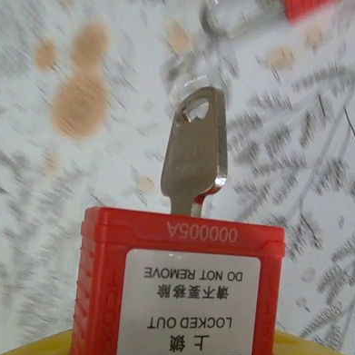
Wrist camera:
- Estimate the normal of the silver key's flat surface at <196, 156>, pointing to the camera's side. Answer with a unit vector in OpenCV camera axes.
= x=-0.56, y=-0.43, z=-0.71
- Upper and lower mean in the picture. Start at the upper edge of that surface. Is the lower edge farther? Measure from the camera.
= no
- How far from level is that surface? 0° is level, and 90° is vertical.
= 20°
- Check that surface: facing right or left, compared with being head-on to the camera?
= left
